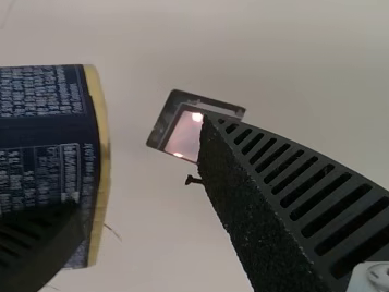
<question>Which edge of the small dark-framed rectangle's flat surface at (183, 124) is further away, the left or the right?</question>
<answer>Left</answer>
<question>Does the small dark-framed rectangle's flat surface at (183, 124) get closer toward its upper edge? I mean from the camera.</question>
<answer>No</answer>
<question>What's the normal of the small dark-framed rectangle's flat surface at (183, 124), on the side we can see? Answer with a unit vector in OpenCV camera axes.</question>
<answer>[-0.27, -0.37, -0.89]</answer>
